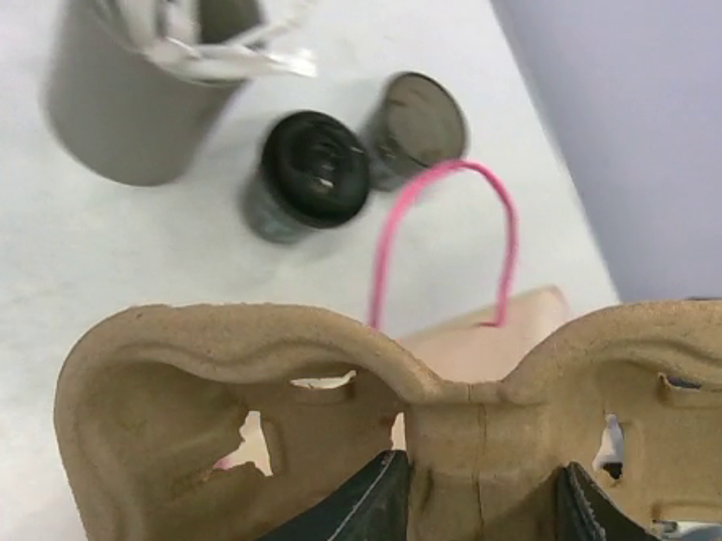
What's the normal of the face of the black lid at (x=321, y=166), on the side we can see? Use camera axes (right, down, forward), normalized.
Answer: [0.43, -0.27, -0.86]
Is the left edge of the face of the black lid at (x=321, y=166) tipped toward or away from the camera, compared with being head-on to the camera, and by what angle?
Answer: toward the camera by 25°
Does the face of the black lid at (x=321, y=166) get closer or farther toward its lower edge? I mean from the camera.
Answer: closer
